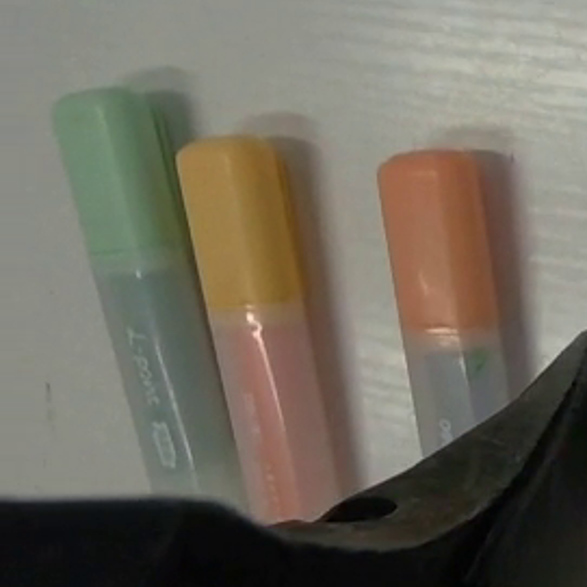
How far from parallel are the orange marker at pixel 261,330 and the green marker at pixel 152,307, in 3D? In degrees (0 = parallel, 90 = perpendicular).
3 degrees
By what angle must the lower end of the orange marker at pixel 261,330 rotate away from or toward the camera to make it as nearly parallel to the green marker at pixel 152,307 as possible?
Turn it toward the camera by 2 degrees
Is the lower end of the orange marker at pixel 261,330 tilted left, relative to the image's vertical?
No
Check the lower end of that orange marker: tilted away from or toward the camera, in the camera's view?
Away
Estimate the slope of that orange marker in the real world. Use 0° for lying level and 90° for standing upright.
3 degrees
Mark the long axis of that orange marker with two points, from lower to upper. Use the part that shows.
298,522 and 225,137
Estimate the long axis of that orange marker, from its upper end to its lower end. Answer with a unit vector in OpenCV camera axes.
[0.17, 0.96, 0.20]
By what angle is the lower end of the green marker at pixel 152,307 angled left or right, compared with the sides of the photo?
Right by 13 degrees
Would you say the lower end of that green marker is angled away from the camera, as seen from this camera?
Yes
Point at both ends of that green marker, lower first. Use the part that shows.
202,518 and 102,89
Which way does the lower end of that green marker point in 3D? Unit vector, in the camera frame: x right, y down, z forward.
[0.19, 0.97, 0.16]
